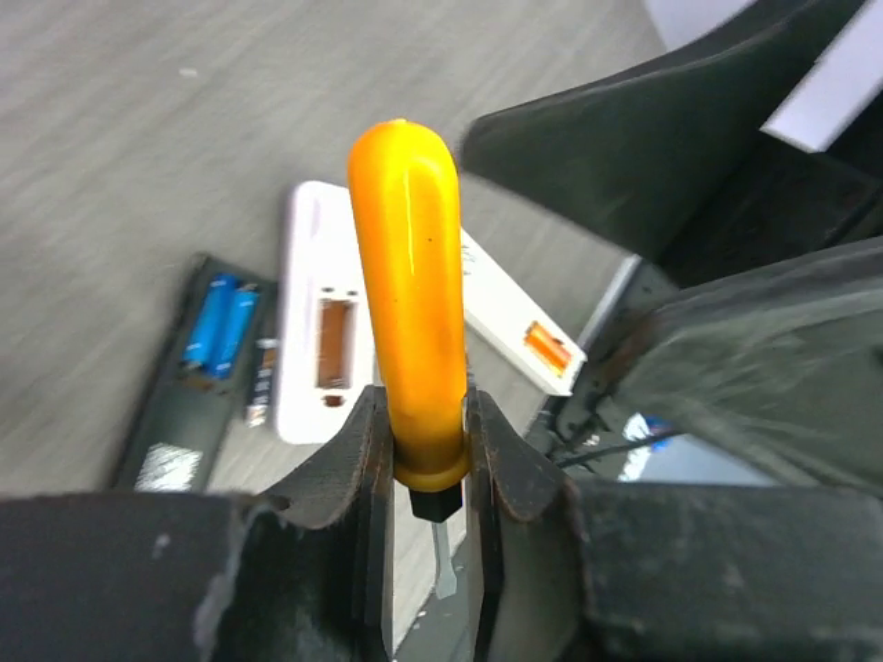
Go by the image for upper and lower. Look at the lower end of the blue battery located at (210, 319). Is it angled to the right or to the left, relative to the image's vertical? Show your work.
Ends: lower (192, 367); upper (227, 273)
Result: To the left.
